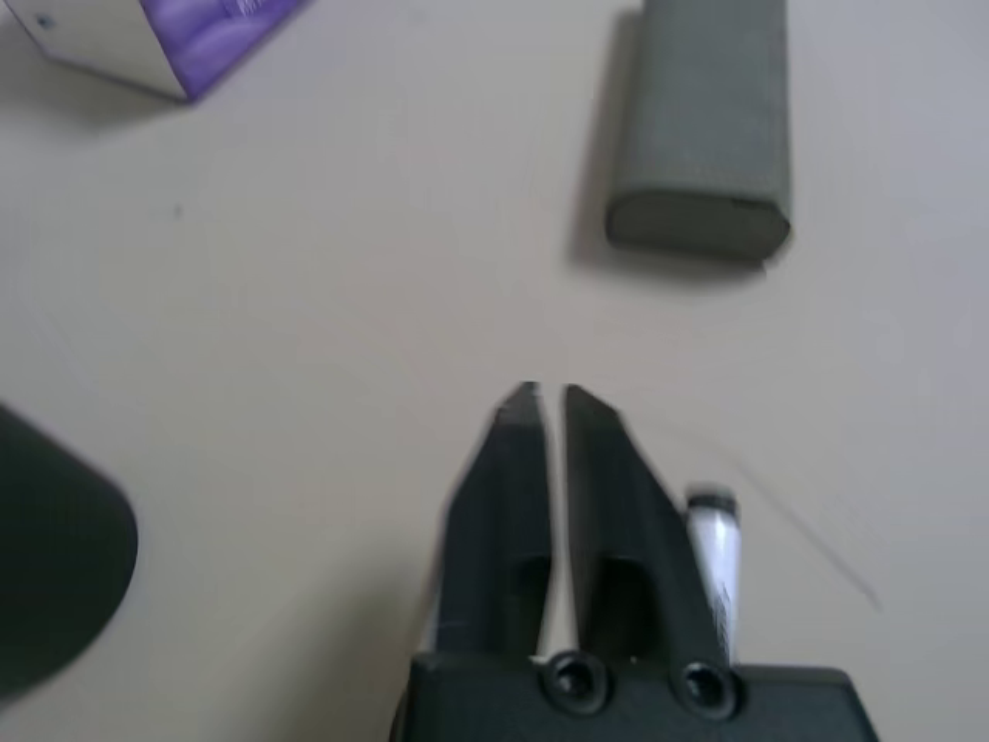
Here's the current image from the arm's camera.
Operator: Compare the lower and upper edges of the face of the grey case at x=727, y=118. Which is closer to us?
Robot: The lower edge
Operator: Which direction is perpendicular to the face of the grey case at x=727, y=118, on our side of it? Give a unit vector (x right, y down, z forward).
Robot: (0.02, -0.49, -0.87)
